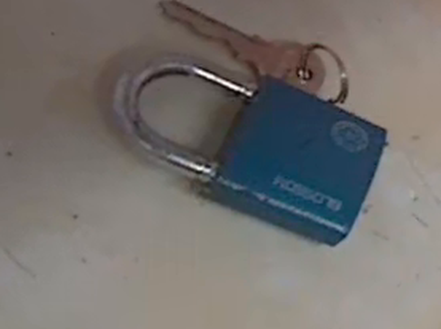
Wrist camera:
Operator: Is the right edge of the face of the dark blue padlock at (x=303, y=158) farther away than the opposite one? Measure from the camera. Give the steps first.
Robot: Normal (right, down, forward): [0.35, -0.41, -0.84]
Result: Yep.
